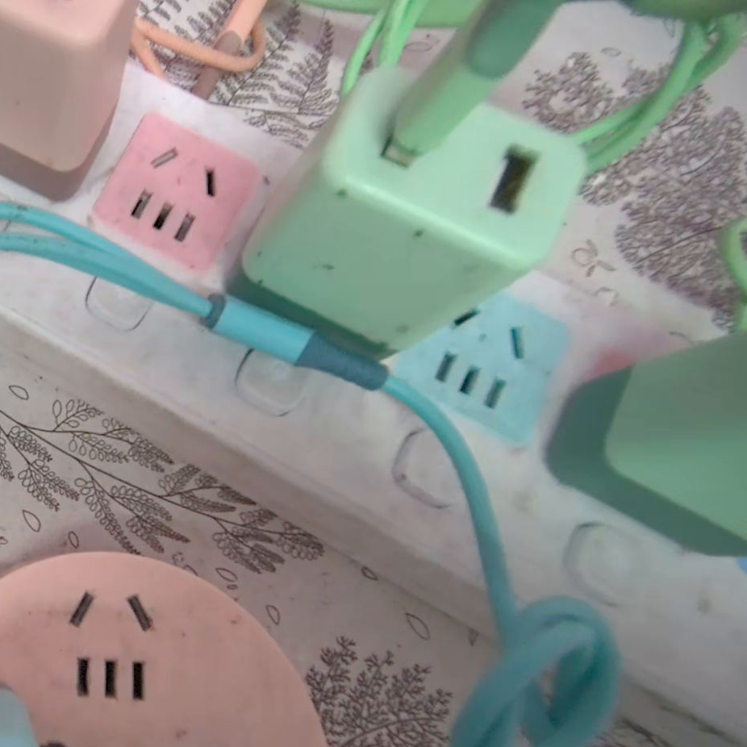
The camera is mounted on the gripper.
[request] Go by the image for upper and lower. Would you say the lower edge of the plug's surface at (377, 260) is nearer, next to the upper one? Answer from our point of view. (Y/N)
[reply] N
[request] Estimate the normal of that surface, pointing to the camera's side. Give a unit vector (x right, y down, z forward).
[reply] x=-0.26, y=0.80, z=-0.54
